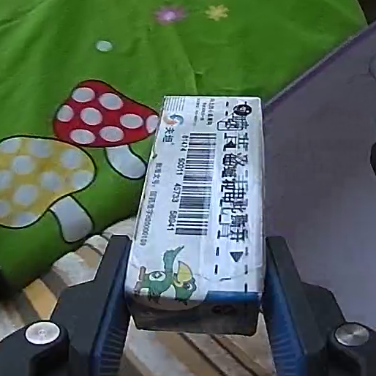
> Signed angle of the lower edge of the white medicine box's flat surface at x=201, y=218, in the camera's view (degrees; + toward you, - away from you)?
32
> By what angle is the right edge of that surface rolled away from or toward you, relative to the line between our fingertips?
Toward me by 3 degrees.
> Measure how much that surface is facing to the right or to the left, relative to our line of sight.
To the left by 2 degrees.
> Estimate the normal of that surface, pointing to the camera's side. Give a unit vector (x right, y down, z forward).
x=-0.05, y=-0.58, z=-0.81
